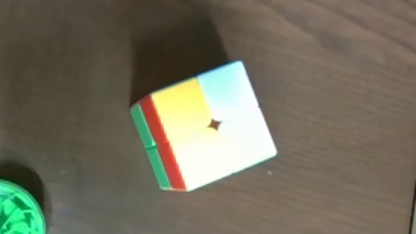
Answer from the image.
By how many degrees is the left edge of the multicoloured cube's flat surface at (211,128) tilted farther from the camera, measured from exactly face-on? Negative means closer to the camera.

-19

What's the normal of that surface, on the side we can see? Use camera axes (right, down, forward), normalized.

x=0.32, y=-0.11, z=-0.94

